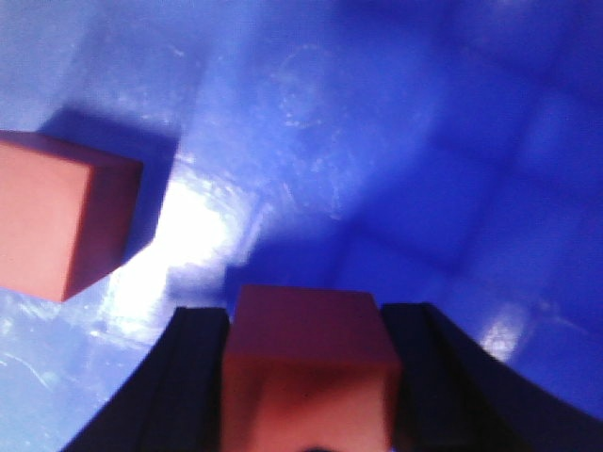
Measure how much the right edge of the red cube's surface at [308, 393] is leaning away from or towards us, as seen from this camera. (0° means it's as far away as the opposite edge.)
away by 3 deg
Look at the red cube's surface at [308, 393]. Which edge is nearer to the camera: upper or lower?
upper
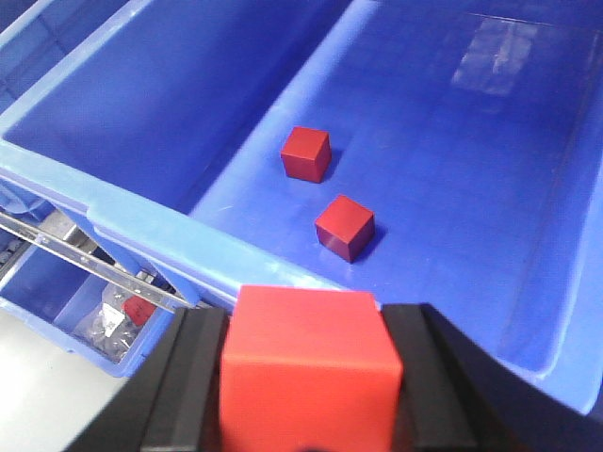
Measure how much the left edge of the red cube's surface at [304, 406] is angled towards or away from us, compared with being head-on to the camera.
towards by 3 deg
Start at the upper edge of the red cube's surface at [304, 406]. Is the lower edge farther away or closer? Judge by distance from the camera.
farther away
